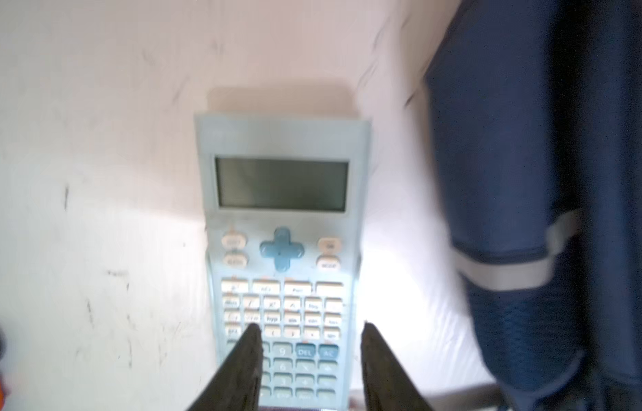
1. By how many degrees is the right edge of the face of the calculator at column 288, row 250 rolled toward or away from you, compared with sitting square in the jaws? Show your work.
Normal (right, down, forward): [0.04, 0.30, -0.95]
Line between the fingertips: [1.00, 0.00, 0.04]
Result: 0°
